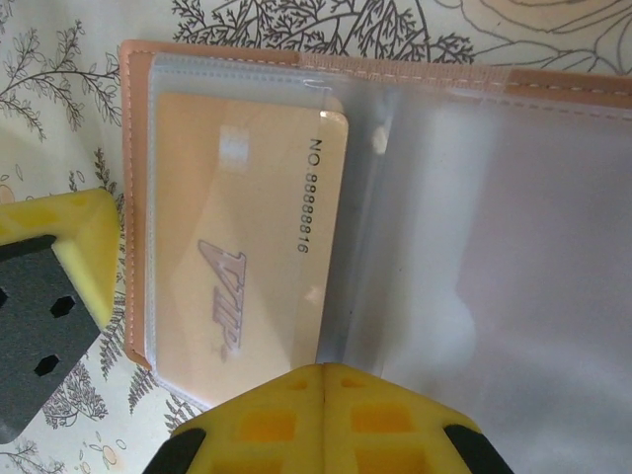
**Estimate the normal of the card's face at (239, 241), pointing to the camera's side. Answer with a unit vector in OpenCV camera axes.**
[-0.49, 0.20, -0.85]

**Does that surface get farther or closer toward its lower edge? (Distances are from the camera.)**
farther

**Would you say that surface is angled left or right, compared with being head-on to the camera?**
left

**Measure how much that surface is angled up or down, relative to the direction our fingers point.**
up by 12°

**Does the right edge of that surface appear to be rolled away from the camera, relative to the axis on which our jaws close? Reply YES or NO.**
NO

